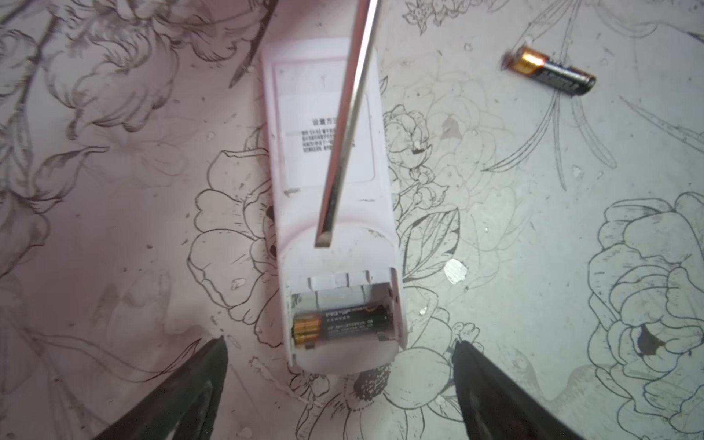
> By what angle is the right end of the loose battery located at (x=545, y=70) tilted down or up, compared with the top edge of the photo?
Down by 23°.
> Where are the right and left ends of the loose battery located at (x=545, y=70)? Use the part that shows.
(x=591, y=89) and (x=505, y=53)
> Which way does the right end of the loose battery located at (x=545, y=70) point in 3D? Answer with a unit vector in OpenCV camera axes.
[0.93, 0.37, 0.06]
